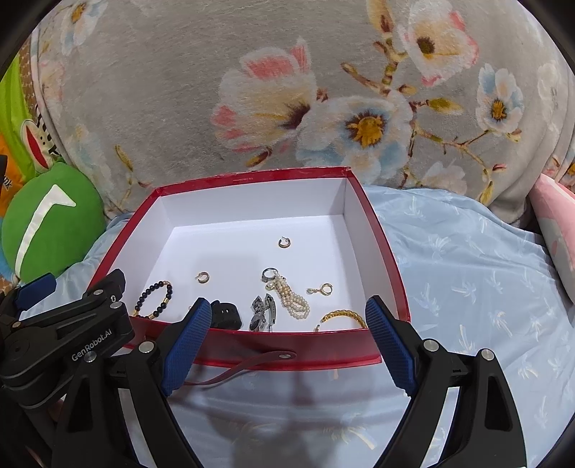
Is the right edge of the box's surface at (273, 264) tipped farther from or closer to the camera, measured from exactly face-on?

Closer

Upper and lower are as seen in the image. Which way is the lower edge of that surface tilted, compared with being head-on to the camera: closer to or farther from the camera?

Closer

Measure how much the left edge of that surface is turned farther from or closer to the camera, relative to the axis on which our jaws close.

5 deg farther

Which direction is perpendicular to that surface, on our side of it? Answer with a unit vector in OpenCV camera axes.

(-0.08, -0.74, -0.67)

